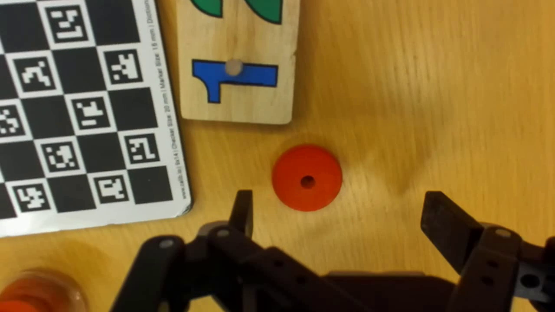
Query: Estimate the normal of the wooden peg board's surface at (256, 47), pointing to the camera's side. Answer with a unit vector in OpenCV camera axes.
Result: x=0.00, y=0.29, z=-0.96
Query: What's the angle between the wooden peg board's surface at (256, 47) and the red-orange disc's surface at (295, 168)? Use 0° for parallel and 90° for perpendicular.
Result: 2°
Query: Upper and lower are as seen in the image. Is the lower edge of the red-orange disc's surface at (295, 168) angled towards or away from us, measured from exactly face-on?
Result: Away
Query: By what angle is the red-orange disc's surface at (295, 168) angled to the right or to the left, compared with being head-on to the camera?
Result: Right by 4°
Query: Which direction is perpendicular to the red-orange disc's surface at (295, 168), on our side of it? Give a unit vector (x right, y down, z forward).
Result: x=0.01, y=0.26, z=-0.96
